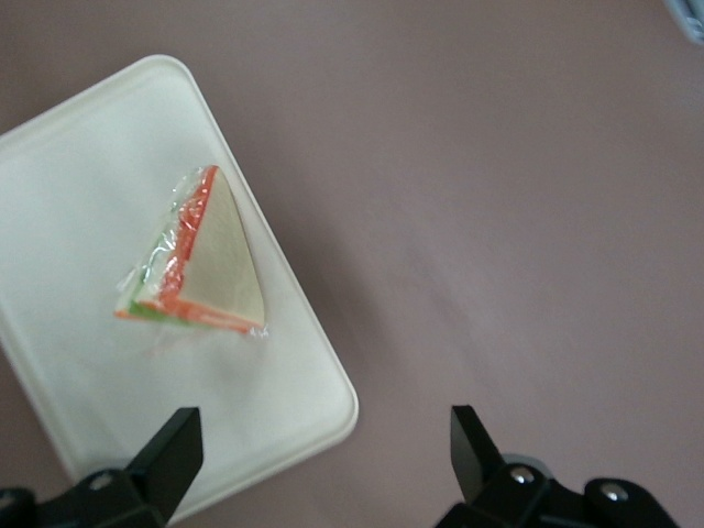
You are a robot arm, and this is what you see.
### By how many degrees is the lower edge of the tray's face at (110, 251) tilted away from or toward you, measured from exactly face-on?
0 degrees

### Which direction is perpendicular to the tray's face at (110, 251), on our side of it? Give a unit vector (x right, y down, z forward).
x=-0.04, y=0.02, z=-1.00

